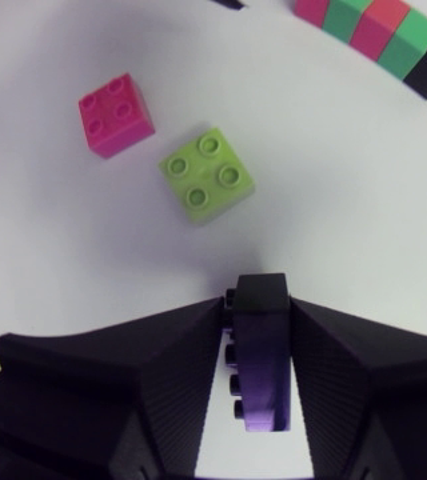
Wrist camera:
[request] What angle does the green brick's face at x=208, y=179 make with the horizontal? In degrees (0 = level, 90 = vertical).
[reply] 2 degrees
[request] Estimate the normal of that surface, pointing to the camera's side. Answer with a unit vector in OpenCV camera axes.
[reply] [-0.14, -0.06, -0.99]
